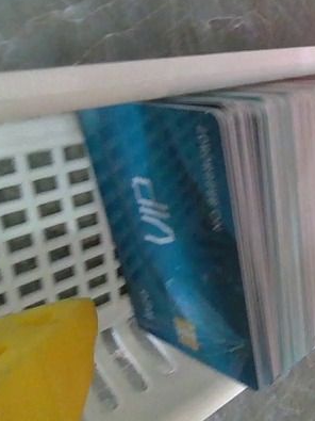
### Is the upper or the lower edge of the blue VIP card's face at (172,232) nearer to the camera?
upper

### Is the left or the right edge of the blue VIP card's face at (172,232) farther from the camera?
left

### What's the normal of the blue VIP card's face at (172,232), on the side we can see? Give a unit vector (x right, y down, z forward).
x=-0.73, y=0.43, z=-0.53

